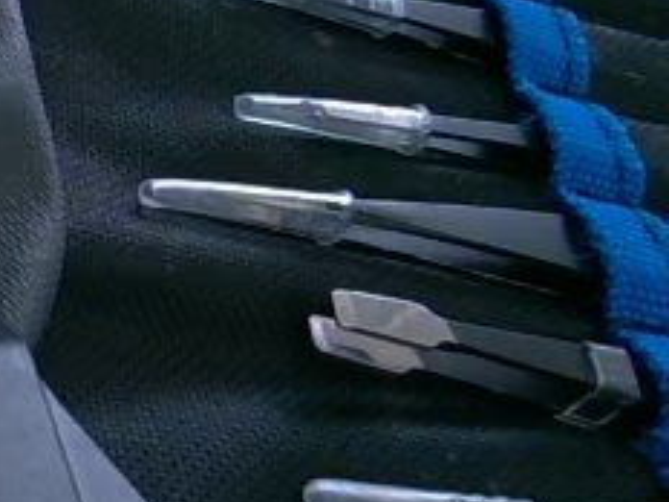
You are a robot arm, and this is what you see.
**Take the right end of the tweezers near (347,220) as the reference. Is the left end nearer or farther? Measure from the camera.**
Nearer

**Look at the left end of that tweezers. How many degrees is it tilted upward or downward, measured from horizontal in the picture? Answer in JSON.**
{"direction": "up", "degrees": 8}

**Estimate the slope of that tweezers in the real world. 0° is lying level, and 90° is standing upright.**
1°

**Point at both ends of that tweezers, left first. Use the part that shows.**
(139,190) and (590,256)

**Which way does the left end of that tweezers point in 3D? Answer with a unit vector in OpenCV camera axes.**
[-0.86, -0.14, -0.50]

